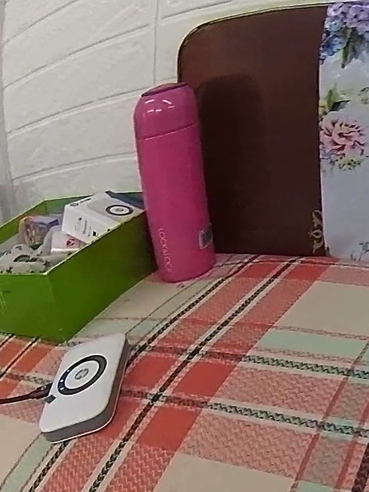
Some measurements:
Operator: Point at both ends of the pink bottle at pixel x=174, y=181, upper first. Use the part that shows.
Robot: x=166, y=84 and x=189, y=279
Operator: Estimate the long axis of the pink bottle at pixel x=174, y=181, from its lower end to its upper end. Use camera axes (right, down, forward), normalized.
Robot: (-0.21, -0.91, -0.35)
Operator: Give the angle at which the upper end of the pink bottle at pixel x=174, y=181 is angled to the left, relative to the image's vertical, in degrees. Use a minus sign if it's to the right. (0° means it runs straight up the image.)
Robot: 7
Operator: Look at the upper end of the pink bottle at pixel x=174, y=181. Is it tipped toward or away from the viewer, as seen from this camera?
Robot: Toward the viewer
